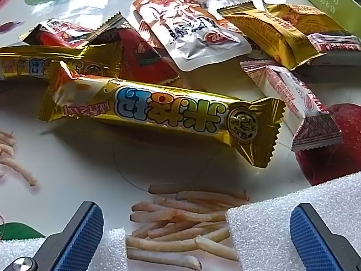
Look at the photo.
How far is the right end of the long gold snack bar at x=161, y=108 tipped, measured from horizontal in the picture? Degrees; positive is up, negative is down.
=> -11
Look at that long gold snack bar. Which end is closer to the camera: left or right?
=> the right end
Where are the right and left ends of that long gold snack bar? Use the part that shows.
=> x=279, y=132 and x=43, y=87
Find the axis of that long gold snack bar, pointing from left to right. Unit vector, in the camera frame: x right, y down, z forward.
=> [0.97, 0.19, -0.12]
